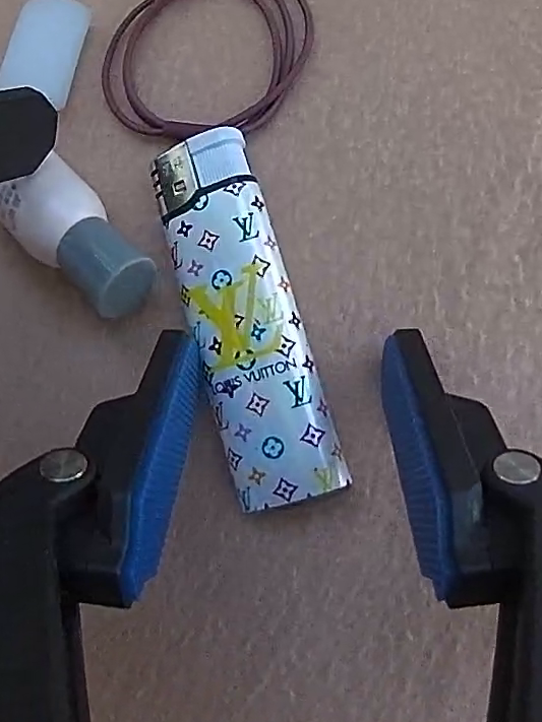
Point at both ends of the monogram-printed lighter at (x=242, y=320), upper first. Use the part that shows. (x=191, y=135) and (x=298, y=504)
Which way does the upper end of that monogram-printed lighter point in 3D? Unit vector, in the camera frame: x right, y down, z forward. [-0.28, -0.95, 0.10]
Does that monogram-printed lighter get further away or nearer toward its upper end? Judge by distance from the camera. further away
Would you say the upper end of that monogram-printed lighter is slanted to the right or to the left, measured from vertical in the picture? left
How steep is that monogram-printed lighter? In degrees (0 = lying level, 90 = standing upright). 2 deg
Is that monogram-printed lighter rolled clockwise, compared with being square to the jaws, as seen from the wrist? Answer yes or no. no
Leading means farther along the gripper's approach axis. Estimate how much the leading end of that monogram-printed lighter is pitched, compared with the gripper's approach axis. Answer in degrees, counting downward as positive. -54
